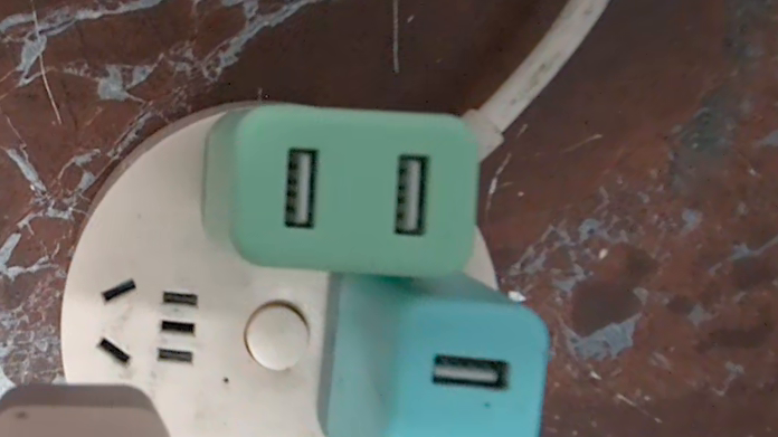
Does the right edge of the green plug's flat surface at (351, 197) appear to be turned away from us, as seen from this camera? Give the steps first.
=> Normal (right, down, forward): (0.31, 0.08, -0.95)
Result: Yes.
